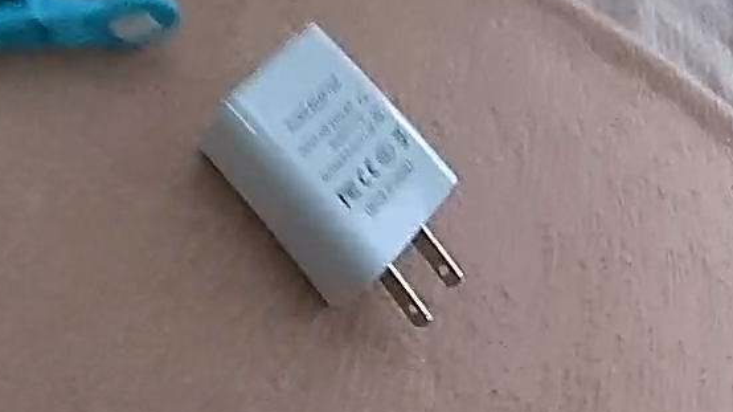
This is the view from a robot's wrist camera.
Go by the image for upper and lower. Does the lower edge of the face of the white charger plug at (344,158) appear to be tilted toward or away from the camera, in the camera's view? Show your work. Normal (right, down, forward): (0.43, -0.33, -0.84)
Result: toward the camera
